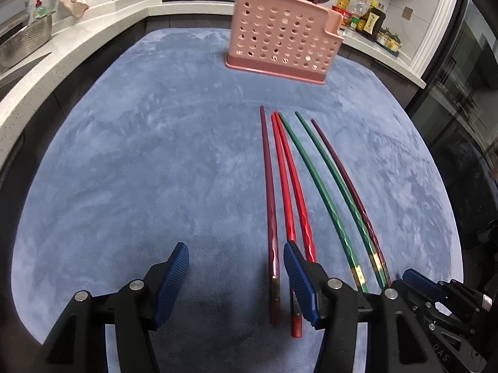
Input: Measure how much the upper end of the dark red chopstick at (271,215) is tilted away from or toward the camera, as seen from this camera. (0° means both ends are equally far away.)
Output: Away by 30°.
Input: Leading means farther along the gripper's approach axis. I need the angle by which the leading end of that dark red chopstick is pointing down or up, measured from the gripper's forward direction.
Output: Up by 46°.
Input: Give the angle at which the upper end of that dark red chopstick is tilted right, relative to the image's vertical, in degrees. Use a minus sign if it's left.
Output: -3
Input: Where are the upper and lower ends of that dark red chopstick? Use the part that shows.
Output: (261,106) and (274,324)
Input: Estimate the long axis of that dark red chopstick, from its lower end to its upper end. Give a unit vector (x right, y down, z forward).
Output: (-0.02, -0.87, 0.50)
